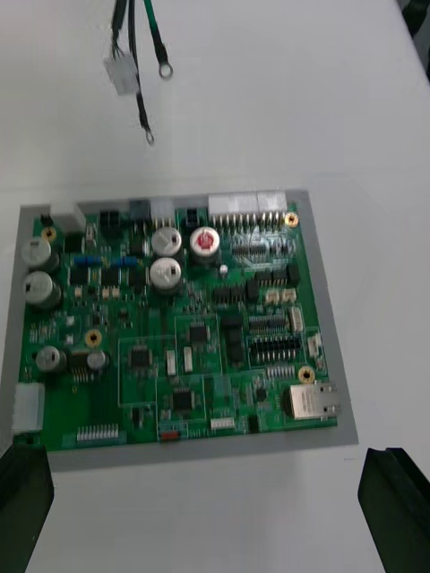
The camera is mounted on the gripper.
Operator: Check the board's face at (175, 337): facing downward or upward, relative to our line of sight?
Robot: up
